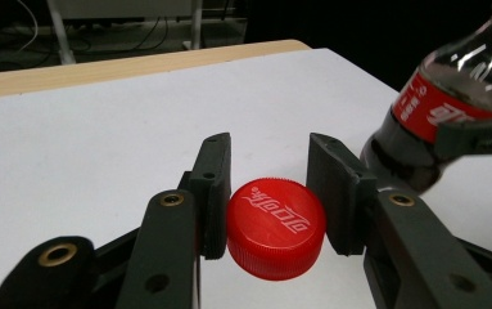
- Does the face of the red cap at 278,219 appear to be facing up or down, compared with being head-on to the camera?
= up
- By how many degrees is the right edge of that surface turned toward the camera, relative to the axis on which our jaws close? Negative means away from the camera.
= -2
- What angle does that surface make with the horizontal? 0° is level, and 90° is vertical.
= 11°
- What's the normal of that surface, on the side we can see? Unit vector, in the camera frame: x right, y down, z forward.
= x=0.02, y=-0.79, z=-0.62
